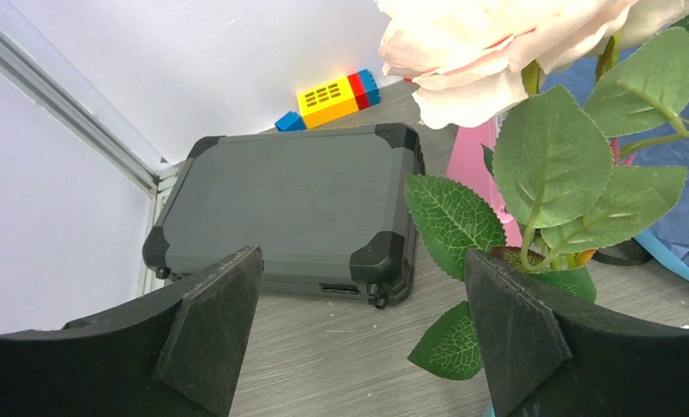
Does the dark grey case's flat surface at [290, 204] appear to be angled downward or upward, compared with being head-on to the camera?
Upward
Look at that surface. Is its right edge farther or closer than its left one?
Closer
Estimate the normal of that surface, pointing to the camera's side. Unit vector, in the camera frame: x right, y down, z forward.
(-0.31, -0.53, -0.79)
